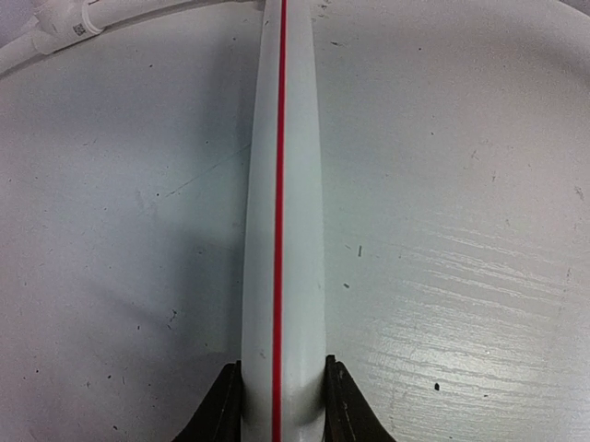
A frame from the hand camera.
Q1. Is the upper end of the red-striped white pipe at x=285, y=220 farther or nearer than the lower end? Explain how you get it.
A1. Ends: upper x=289, y=0; lower x=283, y=441
Axis, lower to upper (right, down, forward): (0.00, -0.92, 0.39)
Result: Farther

